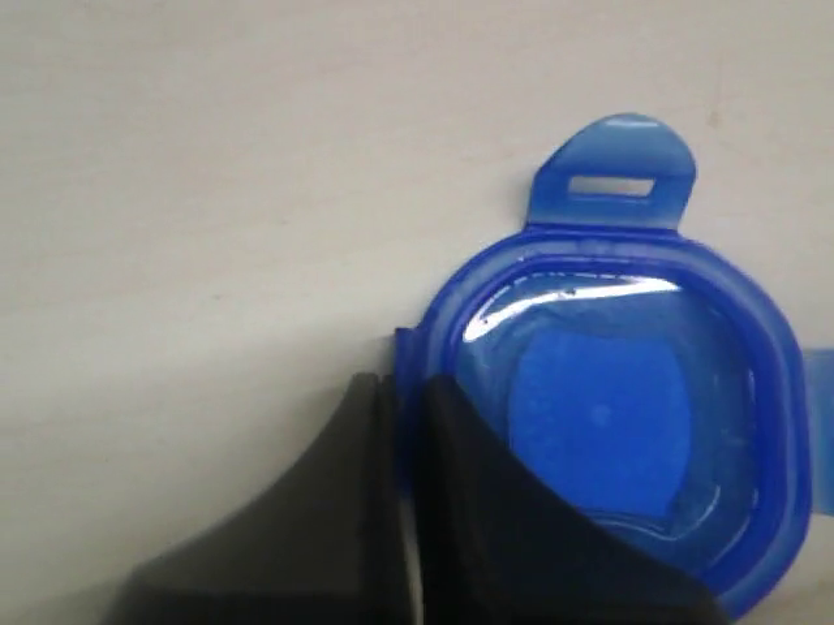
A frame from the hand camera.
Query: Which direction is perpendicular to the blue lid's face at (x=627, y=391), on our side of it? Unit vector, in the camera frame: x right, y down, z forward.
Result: (0.03, -0.10, -1.00)
